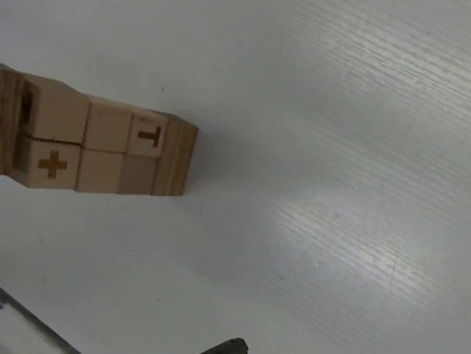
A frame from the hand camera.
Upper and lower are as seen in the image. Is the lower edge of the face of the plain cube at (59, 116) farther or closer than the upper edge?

farther

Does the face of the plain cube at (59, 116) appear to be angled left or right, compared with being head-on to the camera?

right

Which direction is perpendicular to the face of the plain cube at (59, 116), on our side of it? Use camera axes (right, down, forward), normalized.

[0.70, 0.34, -0.62]

